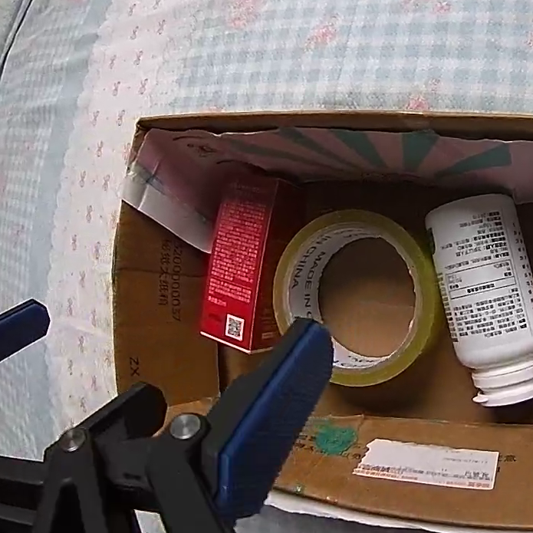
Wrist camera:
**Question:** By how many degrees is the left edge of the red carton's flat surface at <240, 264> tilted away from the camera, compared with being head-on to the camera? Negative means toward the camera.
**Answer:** 37

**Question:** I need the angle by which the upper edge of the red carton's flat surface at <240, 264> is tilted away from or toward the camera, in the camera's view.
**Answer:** away by 4 degrees

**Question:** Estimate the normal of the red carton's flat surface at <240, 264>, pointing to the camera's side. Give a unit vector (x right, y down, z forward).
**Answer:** x=-0.55, y=-0.05, z=-0.83

